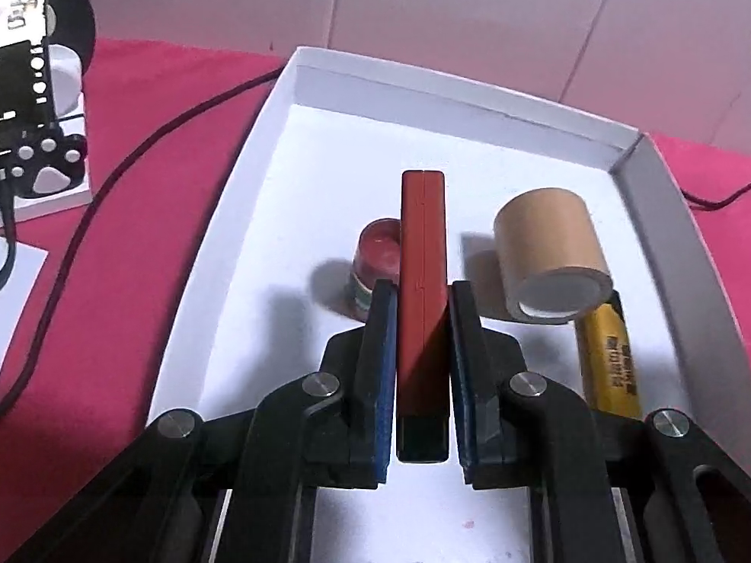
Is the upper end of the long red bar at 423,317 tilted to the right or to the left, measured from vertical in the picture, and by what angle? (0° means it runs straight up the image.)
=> 0°.
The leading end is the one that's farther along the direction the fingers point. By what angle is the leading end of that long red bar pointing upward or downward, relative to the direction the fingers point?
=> Up by 40°.
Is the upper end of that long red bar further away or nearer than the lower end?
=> Further away.
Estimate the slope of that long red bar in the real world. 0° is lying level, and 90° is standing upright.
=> 12°.
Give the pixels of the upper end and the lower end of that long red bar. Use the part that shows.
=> 424,171 and 422,462
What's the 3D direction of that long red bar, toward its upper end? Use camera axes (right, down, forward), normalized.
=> [0.06, -0.92, 0.38]
